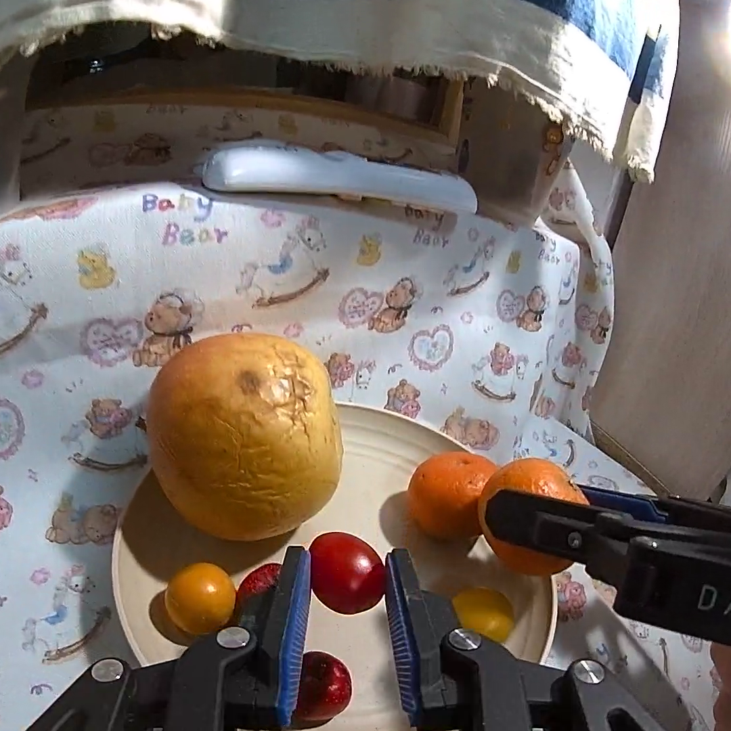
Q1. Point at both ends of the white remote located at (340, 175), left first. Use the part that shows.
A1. (199, 167) and (478, 203)

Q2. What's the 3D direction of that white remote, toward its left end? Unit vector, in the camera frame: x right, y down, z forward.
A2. x=-0.89, y=0.05, z=-0.45

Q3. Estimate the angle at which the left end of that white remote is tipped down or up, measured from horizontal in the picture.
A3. 7 deg up

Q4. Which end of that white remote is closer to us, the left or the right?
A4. The left end

